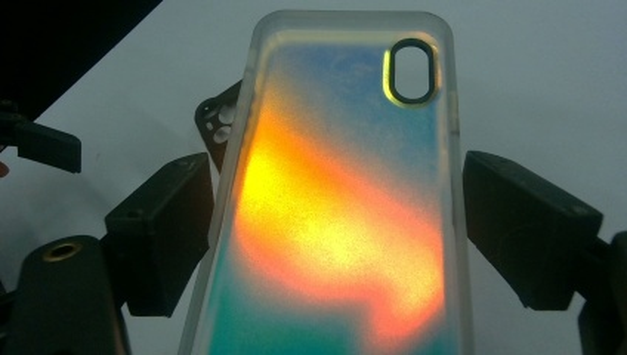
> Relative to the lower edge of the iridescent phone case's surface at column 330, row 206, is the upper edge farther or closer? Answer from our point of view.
farther
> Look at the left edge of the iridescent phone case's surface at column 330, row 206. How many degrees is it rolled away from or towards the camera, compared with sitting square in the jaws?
3 degrees away from the camera
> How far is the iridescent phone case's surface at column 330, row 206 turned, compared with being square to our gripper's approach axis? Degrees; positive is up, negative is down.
38
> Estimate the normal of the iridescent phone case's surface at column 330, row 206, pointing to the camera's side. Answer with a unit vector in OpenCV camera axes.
(-0.04, -0.34, -0.94)
